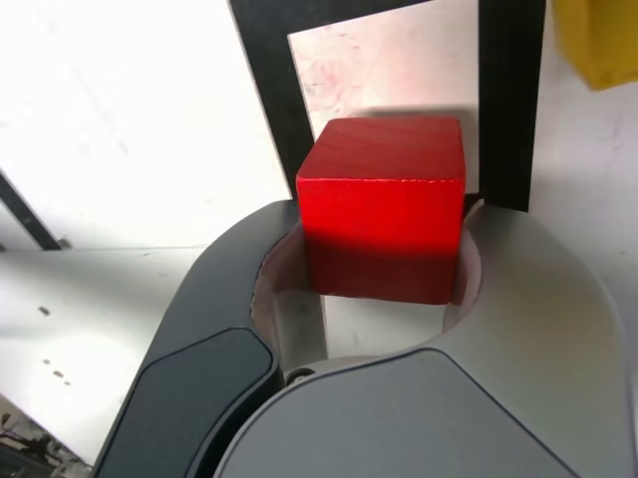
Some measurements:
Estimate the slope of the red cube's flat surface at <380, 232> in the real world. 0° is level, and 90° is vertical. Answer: 7 degrees
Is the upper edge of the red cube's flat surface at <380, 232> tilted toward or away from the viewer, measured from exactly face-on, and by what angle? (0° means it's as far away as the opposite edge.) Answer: 31 degrees toward
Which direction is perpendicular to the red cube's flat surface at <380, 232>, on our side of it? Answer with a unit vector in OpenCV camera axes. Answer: x=-0.21, y=0.53, z=-0.82
